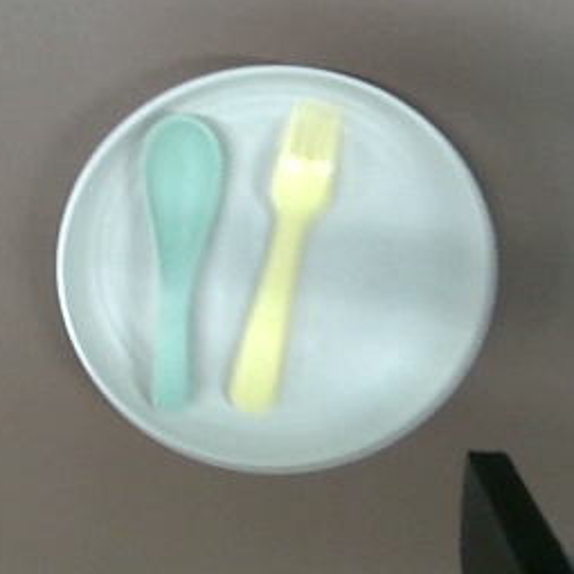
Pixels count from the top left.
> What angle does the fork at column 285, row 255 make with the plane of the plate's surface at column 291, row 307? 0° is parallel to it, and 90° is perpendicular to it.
2 degrees.
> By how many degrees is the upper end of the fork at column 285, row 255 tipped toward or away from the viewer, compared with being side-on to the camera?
22 degrees toward.
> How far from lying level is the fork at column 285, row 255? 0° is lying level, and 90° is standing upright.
1 degree.
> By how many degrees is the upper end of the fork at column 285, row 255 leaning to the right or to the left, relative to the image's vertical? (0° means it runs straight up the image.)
13 degrees right.
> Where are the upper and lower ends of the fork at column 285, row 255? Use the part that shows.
column 321, row 102 and column 247, row 412
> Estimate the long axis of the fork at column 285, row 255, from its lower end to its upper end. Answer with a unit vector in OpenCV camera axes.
(0.22, -0.89, -0.40)
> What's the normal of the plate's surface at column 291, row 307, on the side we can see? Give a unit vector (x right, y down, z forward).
(0.03, 0.38, -0.92)
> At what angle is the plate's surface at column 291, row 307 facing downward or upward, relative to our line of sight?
24 degrees down.
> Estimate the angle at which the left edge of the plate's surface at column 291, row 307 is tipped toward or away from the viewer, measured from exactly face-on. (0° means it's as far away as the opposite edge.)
2 degrees toward.
